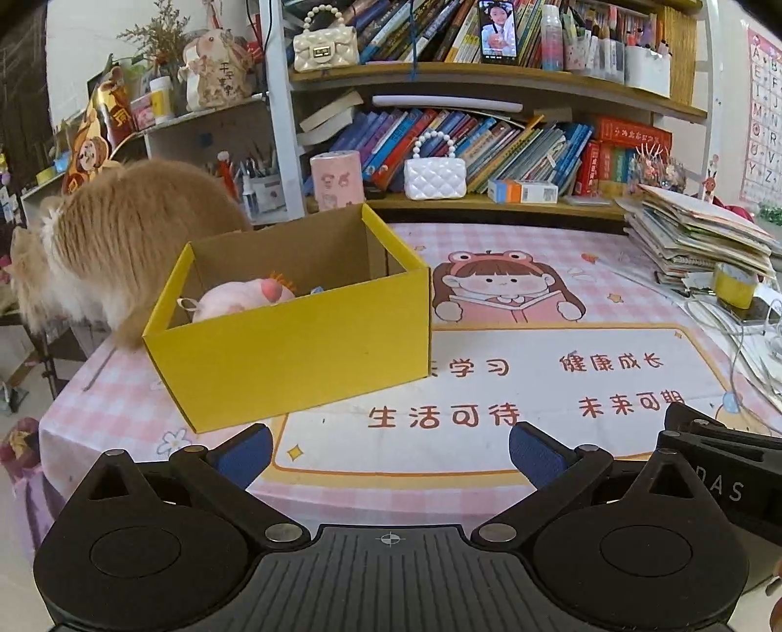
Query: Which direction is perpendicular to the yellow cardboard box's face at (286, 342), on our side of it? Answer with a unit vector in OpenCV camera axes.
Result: [0.30, 0.52, -0.80]
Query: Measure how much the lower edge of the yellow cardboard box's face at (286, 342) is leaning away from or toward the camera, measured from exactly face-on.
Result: 35° away from the camera.
